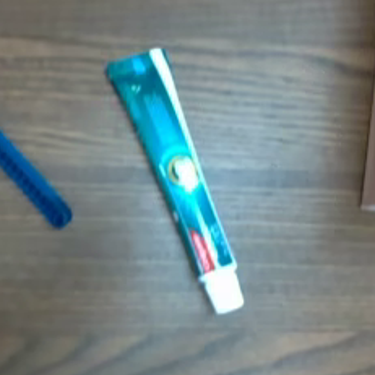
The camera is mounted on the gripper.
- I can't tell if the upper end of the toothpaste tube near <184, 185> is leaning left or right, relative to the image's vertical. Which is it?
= left
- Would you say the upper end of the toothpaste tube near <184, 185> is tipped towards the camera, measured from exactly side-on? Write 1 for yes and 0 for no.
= 0
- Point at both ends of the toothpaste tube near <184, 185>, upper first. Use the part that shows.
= <136, 53> and <230, 310>
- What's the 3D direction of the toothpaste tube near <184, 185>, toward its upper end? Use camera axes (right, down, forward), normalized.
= (-0.34, -0.93, 0.13)
